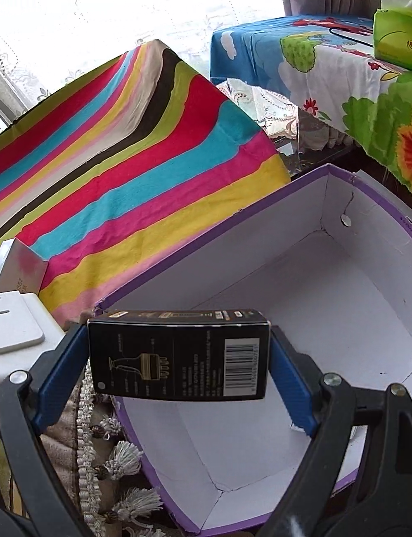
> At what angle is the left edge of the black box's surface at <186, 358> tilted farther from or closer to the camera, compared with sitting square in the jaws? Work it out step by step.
Normal (right, down, forward): [-0.05, -0.03, -1.00]
Line between the fingertips: [0.99, 0.00, 0.11]
Result: farther by 9°
